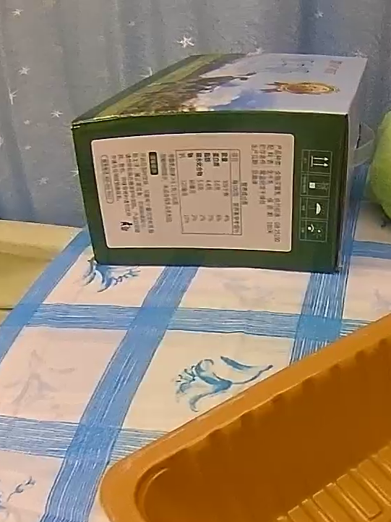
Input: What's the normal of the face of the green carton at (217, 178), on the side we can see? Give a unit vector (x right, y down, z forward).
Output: [-0.28, 0.49, -0.83]
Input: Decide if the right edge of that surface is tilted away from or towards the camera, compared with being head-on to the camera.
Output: Towards.
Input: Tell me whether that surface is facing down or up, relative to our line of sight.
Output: Down.
